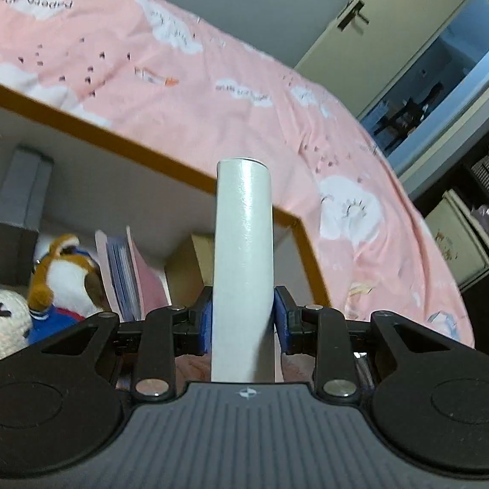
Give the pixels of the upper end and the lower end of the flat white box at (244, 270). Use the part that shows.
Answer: (247, 158) and (240, 382)
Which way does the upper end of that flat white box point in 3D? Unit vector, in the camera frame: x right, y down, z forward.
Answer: [0.03, -0.97, 0.24]
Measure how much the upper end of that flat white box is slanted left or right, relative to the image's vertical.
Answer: 2° right.
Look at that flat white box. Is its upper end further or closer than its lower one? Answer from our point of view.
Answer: Further.
